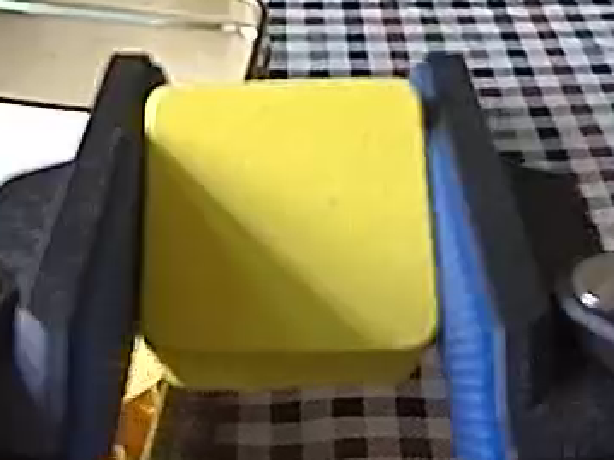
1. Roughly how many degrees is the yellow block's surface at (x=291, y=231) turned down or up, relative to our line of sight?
up by 11 degrees
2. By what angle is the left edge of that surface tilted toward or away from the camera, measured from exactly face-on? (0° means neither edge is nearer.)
away by 3 degrees
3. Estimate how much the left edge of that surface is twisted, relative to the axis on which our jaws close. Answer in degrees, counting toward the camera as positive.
-4
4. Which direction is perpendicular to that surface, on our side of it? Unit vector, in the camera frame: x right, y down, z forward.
(-0.04, -0.19, -0.98)
